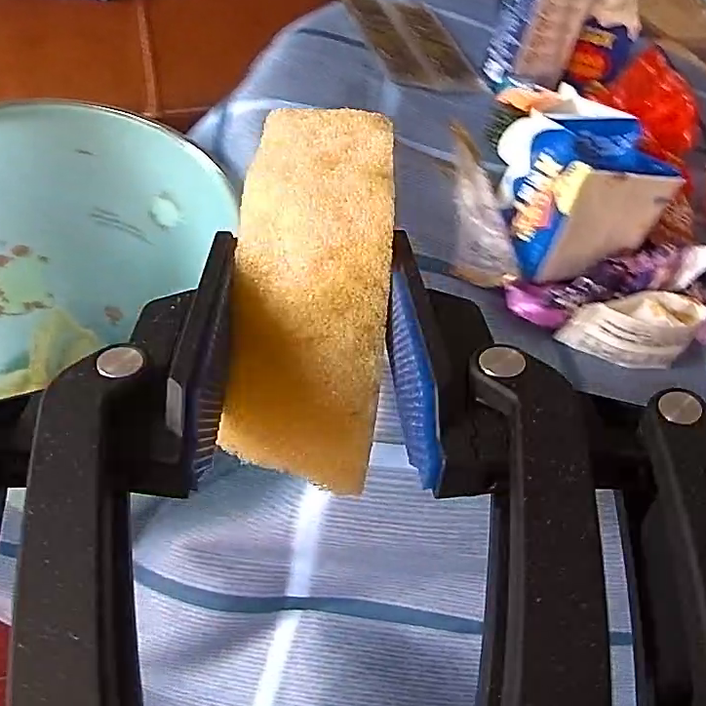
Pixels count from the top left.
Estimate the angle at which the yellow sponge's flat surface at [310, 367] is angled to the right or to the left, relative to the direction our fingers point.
Left by 4°.
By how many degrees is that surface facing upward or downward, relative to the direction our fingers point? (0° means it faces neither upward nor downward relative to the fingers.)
Up by 37°.
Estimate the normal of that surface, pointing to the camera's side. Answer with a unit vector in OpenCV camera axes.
x=0.03, y=0.04, z=-1.00
